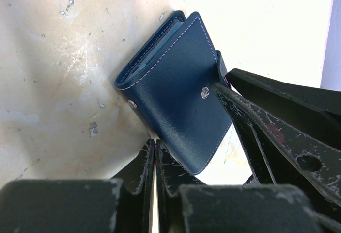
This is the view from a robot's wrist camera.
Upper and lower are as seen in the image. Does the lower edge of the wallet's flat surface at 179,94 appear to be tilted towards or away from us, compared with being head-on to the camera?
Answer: away from us
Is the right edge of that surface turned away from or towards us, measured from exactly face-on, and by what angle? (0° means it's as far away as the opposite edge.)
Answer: 45° away from us
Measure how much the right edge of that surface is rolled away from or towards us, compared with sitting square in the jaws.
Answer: 37° away from us
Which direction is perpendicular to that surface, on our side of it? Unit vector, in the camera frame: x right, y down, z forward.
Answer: (0.66, 0.22, -0.72)
